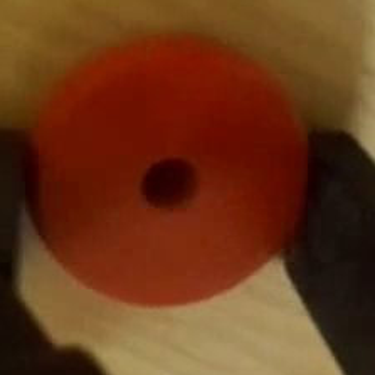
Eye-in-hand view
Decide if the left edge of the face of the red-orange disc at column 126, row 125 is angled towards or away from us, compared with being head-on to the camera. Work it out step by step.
Normal (right, down, forward): (0.20, 0.36, -0.91)
Result: Towards.
